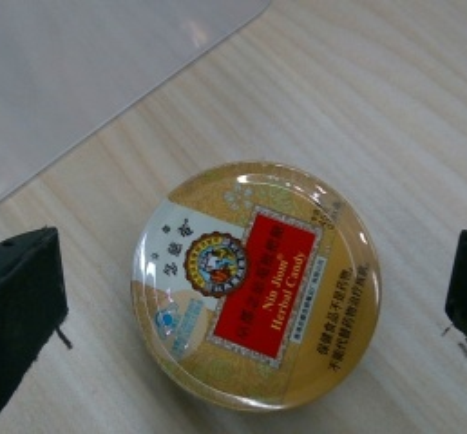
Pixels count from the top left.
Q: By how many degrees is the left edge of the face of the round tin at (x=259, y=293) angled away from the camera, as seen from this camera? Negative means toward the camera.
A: -6
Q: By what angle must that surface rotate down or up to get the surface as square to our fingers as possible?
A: turn it 31 degrees down
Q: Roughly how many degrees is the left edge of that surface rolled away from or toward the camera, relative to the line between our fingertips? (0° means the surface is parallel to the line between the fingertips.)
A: 0 degrees
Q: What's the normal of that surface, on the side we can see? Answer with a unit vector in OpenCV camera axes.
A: x=0.04, y=-0.23, z=-0.97
